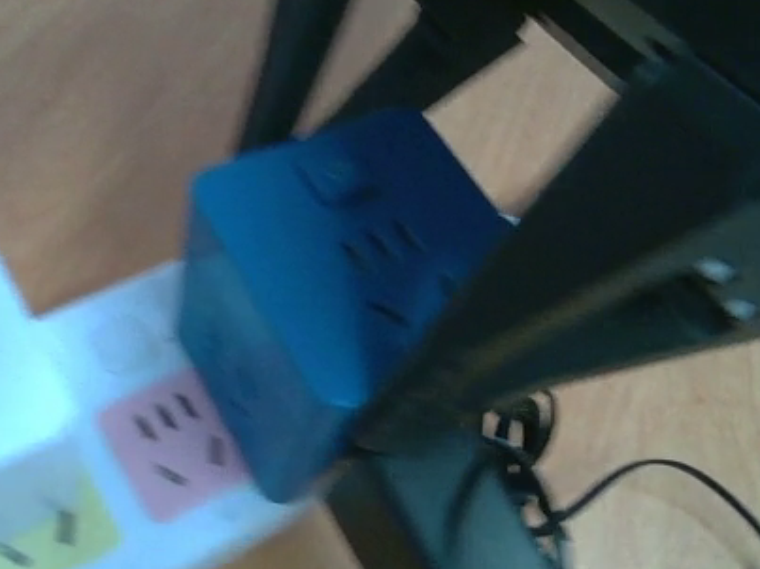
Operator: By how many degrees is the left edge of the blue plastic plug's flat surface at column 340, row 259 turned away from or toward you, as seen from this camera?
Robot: toward me by 14°
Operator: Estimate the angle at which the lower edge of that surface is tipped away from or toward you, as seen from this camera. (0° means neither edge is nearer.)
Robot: toward me by 36°
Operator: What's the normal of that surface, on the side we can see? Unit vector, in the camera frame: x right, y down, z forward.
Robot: [0.25, -0.54, -0.80]
